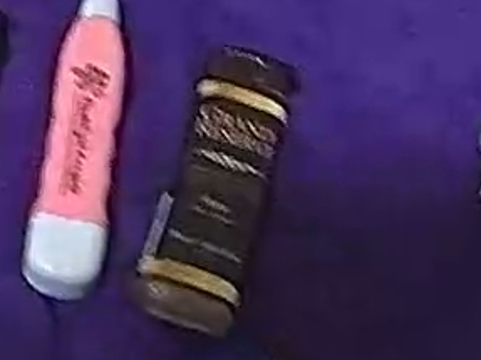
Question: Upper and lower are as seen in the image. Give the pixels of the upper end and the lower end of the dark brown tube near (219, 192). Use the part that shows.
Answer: (257, 53) and (178, 330)

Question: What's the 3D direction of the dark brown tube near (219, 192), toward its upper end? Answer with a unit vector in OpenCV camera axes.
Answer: x=0.20, y=-0.75, z=0.63

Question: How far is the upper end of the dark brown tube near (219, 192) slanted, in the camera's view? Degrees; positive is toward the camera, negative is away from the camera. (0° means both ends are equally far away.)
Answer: -39

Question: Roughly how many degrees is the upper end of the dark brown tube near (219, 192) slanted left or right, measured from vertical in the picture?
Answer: right by 16 degrees

